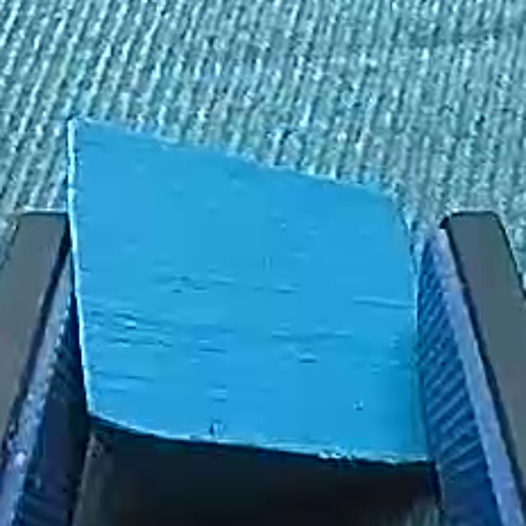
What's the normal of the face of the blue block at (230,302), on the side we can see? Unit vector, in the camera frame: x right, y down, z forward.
x=0.52, y=-0.47, z=-0.71

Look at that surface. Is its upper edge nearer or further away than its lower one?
Further away.

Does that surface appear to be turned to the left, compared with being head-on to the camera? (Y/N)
N

